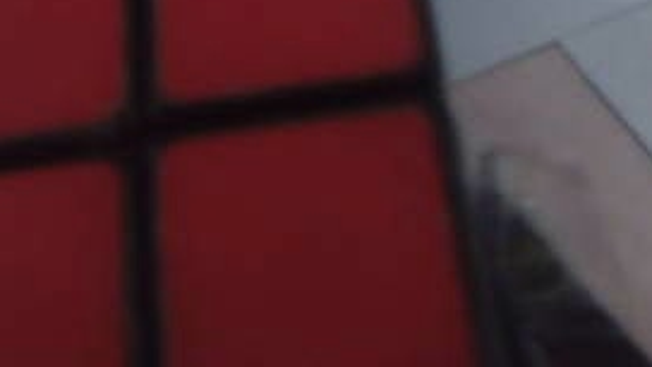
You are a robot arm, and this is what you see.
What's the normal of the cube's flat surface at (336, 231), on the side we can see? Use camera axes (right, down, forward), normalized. x=-0.08, y=-0.16, z=-0.98
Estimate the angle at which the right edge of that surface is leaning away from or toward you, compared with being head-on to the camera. 4 degrees toward
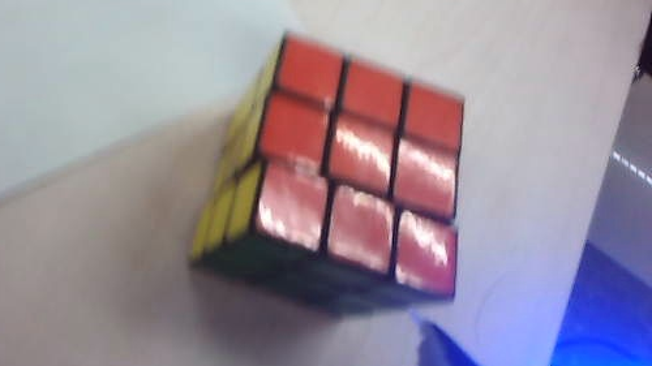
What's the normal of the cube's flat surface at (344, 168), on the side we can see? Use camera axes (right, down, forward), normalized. x=0.41, y=-0.25, z=-0.88
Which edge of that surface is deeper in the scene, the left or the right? Right
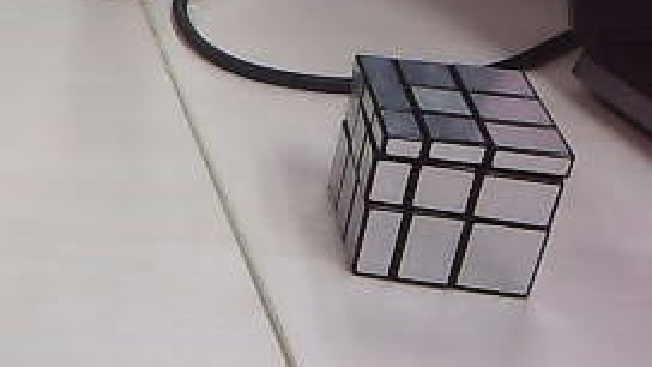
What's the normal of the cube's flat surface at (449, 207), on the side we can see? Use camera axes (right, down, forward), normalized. x=0.10, y=0.53, z=-0.84
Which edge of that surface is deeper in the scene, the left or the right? Right
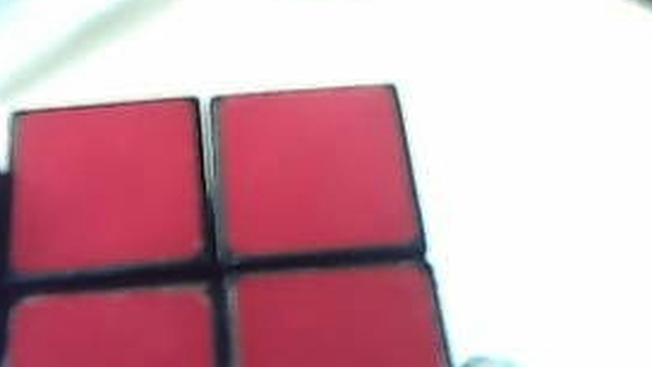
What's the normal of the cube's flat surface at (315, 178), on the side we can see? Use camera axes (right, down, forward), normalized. x=0.12, y=-0.52, z=-0.84
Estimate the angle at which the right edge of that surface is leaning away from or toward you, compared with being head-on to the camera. 8 degrees away
